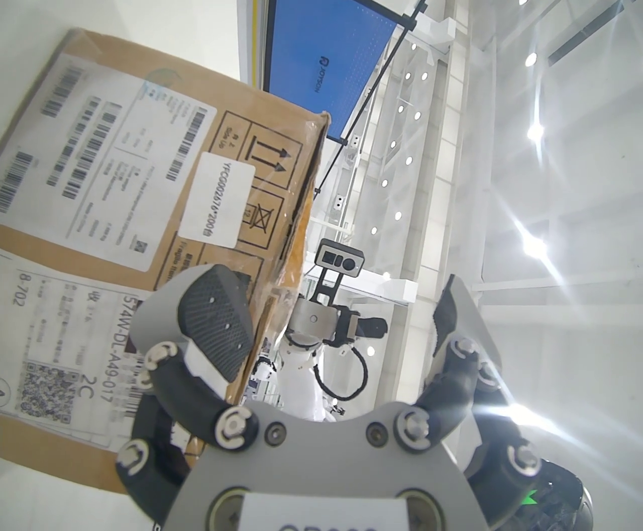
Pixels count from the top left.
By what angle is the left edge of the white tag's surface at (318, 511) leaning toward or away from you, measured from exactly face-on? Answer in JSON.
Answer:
{"direction": "away", "degrees": 2}
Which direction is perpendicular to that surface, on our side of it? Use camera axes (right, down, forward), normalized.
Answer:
(-0.02, -0.82, -0.57)
